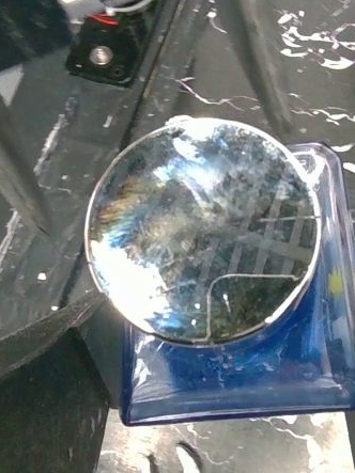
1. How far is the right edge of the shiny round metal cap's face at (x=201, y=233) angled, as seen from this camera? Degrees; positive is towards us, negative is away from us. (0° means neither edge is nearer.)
7
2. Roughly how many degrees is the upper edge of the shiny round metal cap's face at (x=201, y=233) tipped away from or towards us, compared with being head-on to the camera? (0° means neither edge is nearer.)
22° away from us
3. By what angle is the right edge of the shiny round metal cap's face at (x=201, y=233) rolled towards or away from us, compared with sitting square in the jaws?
3° towards us
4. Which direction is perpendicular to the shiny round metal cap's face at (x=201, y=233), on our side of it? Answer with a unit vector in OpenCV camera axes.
(-0.16, -0.37, -0.92)
